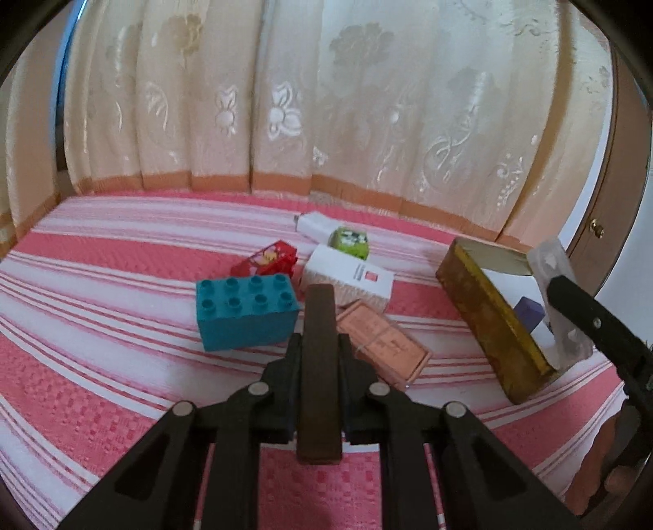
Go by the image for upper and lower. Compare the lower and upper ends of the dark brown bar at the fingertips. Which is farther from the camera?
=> upper
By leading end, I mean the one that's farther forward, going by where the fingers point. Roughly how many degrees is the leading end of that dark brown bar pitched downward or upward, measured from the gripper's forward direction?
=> 25° up
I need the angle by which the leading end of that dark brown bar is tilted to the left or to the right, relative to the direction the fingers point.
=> 1° right
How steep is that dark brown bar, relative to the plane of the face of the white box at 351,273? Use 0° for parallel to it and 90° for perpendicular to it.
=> 1°
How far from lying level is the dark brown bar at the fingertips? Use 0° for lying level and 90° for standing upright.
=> 1°
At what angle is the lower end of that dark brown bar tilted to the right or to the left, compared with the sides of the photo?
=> 0°
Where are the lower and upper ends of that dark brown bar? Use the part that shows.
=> 318,464 and 320,284
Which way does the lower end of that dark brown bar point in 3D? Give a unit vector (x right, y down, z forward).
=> [0.02, 0.60, -0.80]
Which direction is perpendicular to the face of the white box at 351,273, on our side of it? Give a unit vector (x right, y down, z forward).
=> [0.21, -0.77, -0.60]
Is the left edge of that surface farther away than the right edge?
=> no
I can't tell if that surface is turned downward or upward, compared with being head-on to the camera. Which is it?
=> up
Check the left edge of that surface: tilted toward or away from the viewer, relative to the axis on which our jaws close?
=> toward
